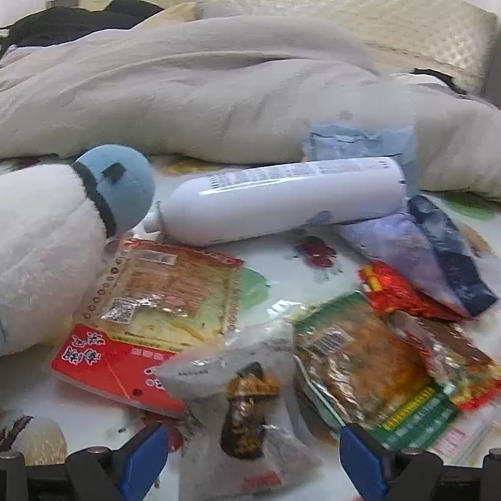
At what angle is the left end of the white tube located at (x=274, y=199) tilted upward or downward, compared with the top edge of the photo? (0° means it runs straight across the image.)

downward by 9 deg

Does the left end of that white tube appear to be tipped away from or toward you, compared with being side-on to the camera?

toward me

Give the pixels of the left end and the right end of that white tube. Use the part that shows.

(x=143, y=226) and (x=405, y=182)

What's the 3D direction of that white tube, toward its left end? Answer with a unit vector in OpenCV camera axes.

(-0.96, 0.20, -0.21)

